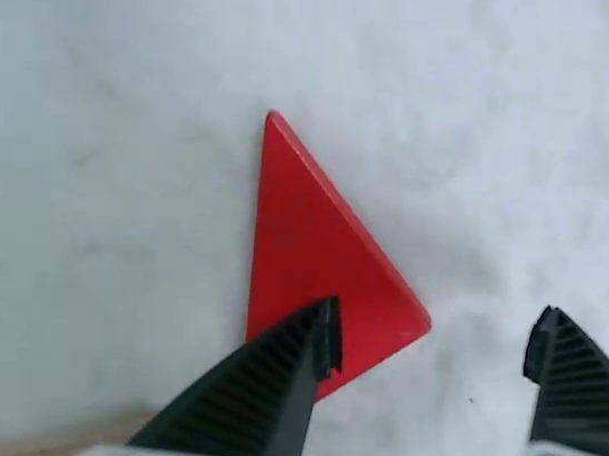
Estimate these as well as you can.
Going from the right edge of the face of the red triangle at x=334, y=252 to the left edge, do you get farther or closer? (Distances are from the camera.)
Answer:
farther
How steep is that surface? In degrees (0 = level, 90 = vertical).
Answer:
7 degrees
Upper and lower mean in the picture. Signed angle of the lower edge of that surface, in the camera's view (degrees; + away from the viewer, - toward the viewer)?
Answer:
12
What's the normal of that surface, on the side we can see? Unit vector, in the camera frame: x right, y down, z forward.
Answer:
x=-0.23, y=0.16, z=-0.96
